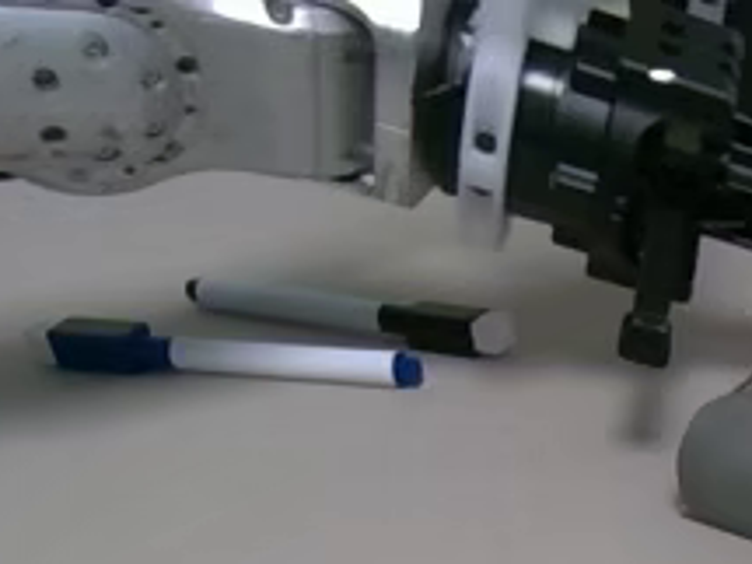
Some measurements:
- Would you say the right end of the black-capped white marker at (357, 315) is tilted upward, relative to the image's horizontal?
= Nope.
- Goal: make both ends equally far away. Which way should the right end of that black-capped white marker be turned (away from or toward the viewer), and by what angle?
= Turn it 39 degrees away from the viewer.
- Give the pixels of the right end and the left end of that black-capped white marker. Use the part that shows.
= (512, 339) and (187, 289)
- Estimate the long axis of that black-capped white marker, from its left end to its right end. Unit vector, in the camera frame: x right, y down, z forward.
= (0.78, 0.06, -0.62)
